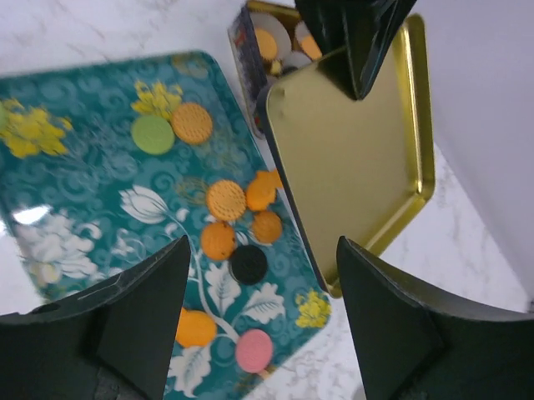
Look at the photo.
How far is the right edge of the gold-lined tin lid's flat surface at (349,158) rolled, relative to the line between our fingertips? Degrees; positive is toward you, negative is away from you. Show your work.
Normal (right, down, forward): (0.64, 0.17, -0.74)
Line between the fingertips: (1.00, -0.01, 0.01)
Result: -40
